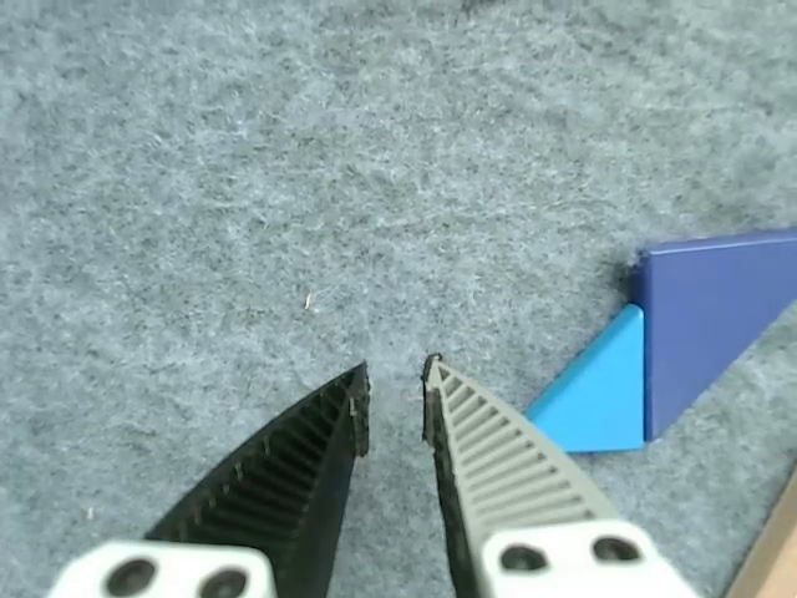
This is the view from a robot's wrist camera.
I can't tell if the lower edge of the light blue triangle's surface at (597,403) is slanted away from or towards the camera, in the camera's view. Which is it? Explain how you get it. Normal (right, down, forward): (-0.02, 0.16, -0.99)
Result: Away
